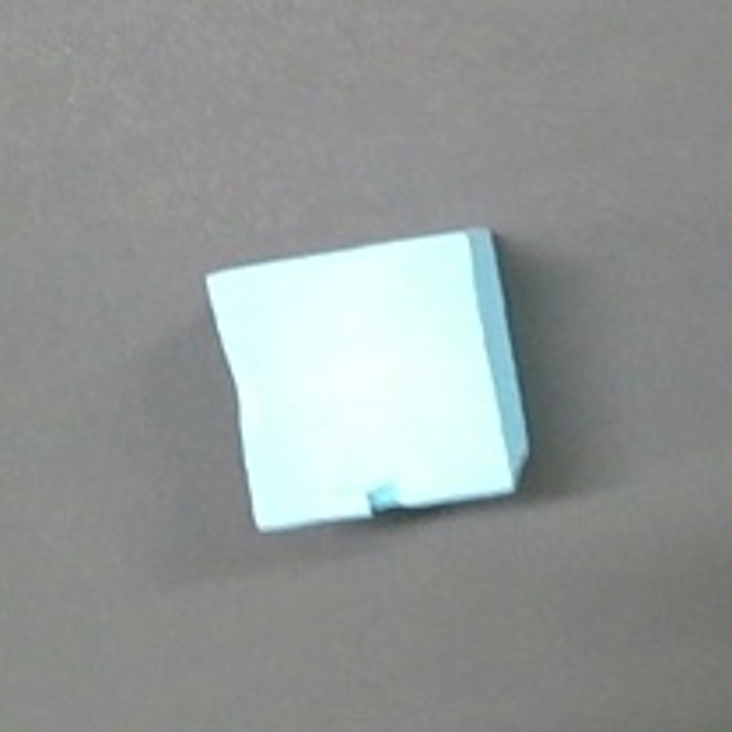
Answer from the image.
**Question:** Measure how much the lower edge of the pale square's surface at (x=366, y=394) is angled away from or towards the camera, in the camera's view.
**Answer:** away from the camera by 6 degrees

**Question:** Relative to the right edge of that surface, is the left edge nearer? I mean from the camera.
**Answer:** no

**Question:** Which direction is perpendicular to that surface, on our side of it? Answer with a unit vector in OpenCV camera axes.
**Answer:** (-0.15, 0.08, -0.99)

